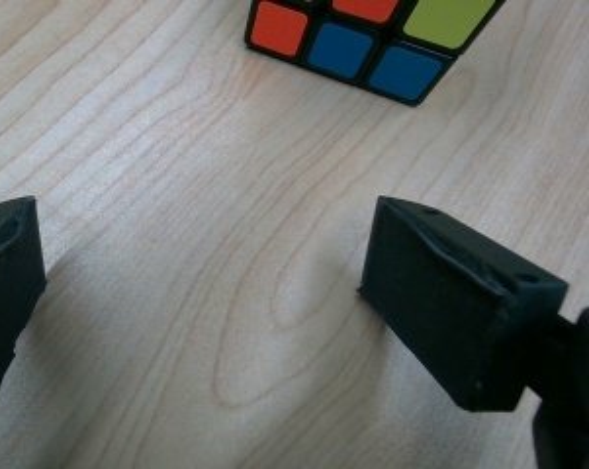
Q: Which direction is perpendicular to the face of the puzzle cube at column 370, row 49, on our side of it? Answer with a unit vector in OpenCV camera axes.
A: [-0.27, 0.83, -0.48]
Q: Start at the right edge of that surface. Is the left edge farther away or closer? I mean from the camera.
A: Farther away.
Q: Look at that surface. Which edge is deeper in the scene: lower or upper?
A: Lower.
